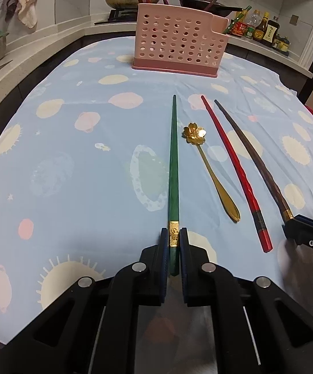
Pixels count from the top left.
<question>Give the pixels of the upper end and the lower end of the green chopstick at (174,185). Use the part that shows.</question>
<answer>(174,95) and (173,276)</answer>
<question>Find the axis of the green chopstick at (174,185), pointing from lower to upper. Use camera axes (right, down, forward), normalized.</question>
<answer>(0.06, -0.83, 0.56)</answer>
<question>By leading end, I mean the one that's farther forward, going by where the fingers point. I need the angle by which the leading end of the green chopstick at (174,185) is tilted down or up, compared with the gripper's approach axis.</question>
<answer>Up by 41°.</answer>
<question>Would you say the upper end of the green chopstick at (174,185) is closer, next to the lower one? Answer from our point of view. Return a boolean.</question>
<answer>False</answer>
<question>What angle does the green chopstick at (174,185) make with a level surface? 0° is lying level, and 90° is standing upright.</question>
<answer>2°.</answer>
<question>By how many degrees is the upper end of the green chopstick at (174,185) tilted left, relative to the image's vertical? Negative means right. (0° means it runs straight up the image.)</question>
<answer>0</answer>
